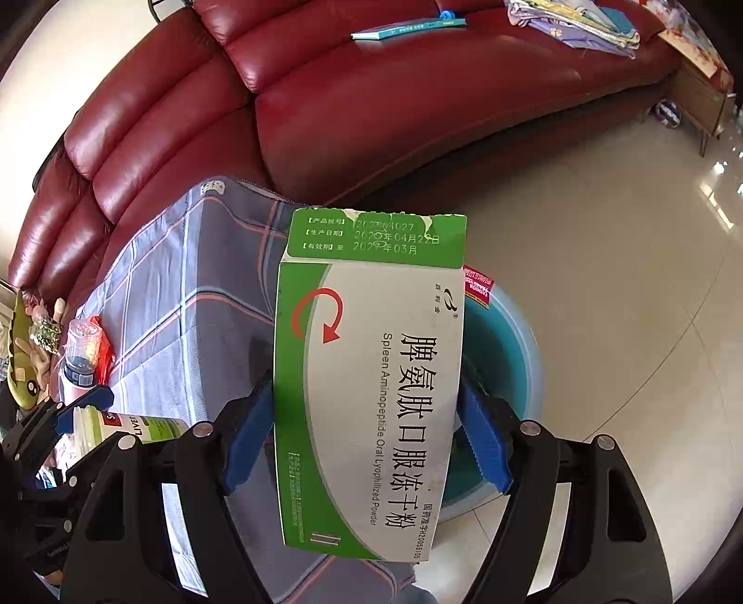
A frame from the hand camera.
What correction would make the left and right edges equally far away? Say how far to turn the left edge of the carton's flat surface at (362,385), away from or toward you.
Turn it 5° toward me
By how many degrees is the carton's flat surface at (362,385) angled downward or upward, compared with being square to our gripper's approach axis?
21° upward
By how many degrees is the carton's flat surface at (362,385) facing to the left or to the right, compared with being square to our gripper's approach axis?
5° to the left
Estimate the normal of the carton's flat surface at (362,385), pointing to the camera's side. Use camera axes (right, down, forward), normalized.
[-0.06, -0.10, -0.99]
